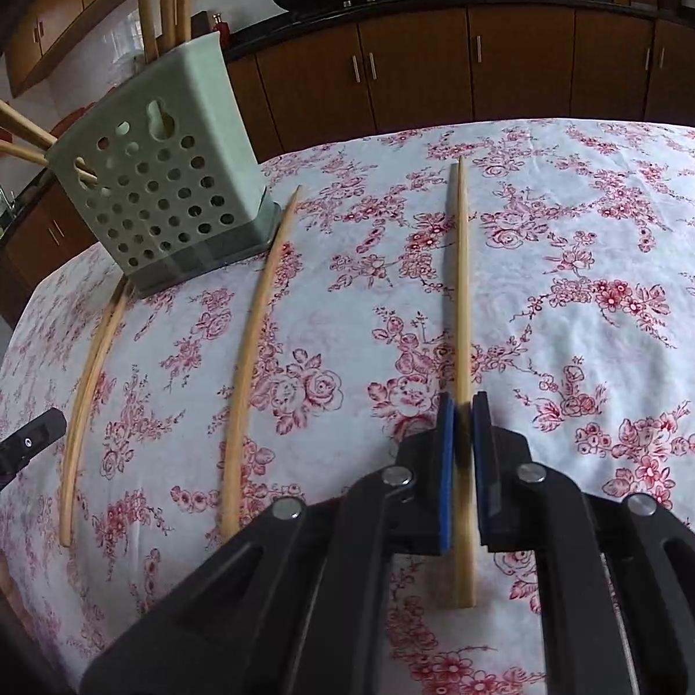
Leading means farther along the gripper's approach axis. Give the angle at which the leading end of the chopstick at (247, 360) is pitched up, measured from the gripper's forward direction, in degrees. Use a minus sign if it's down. 37
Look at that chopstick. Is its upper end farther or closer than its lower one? Farther
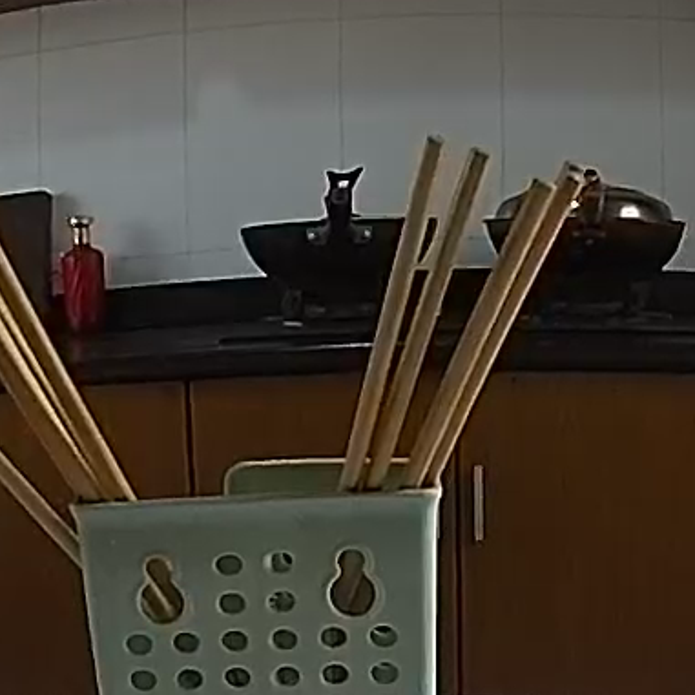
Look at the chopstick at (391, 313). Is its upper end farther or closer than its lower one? Closer
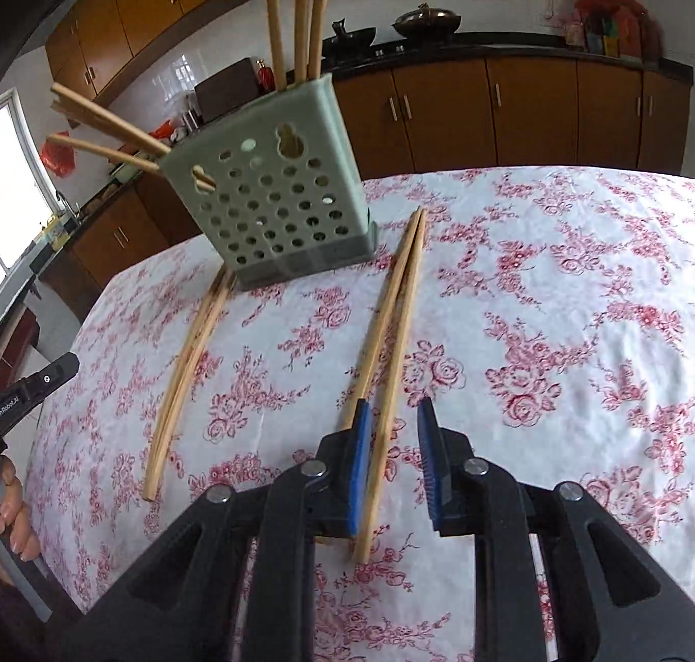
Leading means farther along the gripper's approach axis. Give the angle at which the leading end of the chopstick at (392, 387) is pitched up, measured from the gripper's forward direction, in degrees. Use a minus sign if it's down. 39
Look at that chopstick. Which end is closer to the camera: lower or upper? Lower
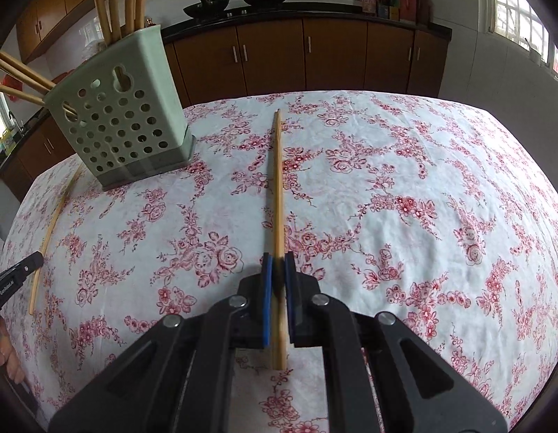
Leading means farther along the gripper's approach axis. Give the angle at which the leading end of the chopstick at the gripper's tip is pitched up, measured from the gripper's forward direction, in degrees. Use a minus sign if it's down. 36
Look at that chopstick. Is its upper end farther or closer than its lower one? Farther
